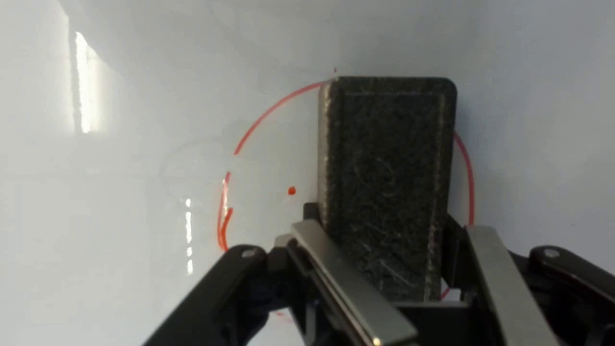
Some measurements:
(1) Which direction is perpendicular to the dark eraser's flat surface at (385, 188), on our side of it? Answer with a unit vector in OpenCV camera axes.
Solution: (0.04, 0.17, -0.98)
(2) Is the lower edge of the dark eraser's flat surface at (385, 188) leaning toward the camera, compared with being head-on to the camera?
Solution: no
